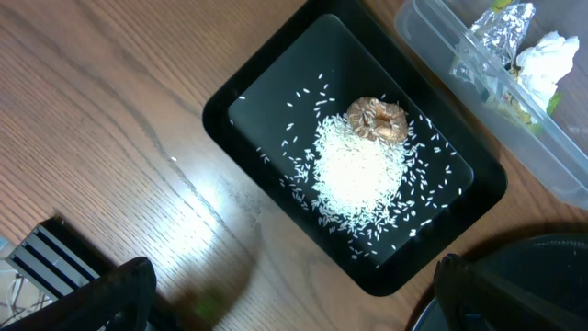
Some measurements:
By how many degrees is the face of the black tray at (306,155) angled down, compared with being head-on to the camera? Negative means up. 6
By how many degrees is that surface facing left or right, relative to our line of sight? 2° right
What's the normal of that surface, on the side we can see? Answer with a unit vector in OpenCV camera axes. (0.00, 0.14, -0.99)
